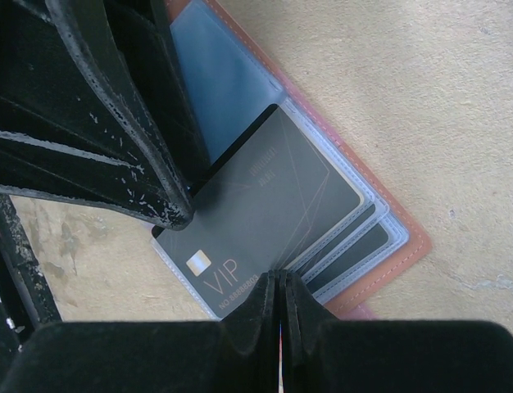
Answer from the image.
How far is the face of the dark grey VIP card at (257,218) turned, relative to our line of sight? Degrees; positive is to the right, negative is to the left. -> -15
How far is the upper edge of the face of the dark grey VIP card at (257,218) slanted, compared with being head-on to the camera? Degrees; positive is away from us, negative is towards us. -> -10
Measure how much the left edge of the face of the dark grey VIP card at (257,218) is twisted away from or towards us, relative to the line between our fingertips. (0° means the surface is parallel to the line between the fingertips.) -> 10° away from us
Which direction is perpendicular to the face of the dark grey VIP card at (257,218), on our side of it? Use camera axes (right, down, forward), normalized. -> (-0.25, 0.11, -0.96)
